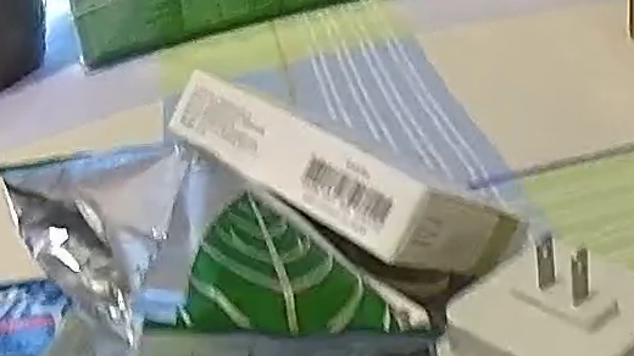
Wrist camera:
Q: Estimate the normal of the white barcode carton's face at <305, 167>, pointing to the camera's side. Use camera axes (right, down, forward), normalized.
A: (-0.59, -0.25, -0.77)
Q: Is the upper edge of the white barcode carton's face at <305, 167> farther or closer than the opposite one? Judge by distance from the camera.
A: Farther
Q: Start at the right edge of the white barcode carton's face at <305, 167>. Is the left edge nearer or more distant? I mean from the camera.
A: More distant
